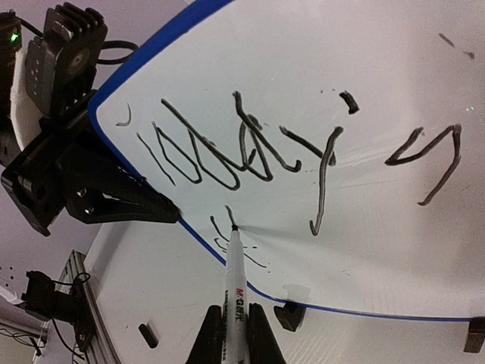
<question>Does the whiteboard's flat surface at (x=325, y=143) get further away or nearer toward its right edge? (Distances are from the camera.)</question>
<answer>nearer</answer>
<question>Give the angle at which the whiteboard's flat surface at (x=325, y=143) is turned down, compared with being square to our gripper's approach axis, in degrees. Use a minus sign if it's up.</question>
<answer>26</answer>
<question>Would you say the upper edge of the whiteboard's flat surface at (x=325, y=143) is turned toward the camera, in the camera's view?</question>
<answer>yes</answer>
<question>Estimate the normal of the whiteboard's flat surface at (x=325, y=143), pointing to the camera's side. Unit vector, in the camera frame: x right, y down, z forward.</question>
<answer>(-0.41, 0.72, -0.56)</answer>
